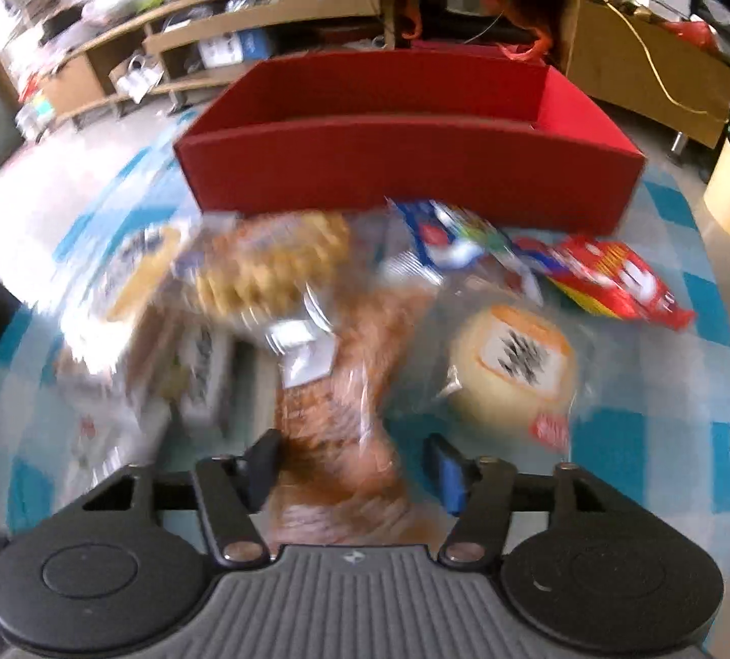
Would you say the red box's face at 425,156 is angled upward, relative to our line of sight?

No

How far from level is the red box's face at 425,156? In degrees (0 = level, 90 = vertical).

86°

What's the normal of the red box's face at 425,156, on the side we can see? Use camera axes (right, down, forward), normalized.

[-0.09, 0.83, -0.55]

